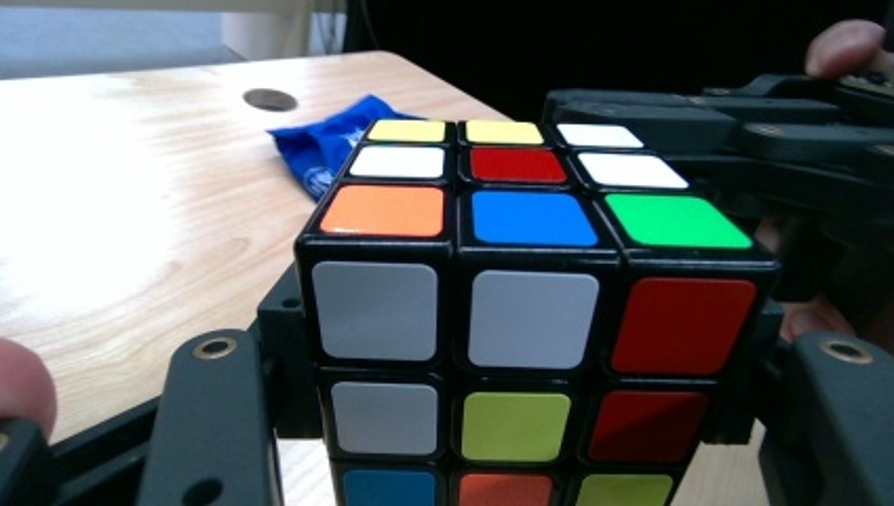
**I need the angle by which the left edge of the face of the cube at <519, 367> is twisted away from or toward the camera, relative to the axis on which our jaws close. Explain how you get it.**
Normal (right, down, forward): (-0.03, 0.45, -0.89)
Line between the fingertips: (1.00, 0.00, 0.00)
Result: 2 degrees away.

